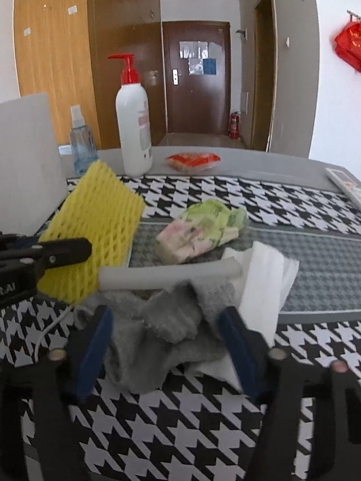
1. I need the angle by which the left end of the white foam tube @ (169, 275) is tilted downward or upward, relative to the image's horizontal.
7 degrees downward
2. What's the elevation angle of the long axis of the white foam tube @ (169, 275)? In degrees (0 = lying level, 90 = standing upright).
6 degrees
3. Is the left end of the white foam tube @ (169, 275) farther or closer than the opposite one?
Closer
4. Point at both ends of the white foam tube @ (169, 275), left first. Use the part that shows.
(98, 282) and (241, 265)
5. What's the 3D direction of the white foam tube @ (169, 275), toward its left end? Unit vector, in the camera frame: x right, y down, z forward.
[-0.96, 0.09, -0.26]
